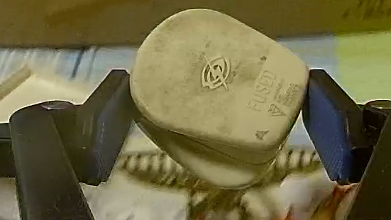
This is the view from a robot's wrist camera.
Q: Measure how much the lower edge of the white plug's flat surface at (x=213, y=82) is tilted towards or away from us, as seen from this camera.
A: 25° towards.
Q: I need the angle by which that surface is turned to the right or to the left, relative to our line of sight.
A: 1° right.
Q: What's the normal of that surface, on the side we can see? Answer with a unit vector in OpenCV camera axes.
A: [-0.01, -0.37, -0.93]
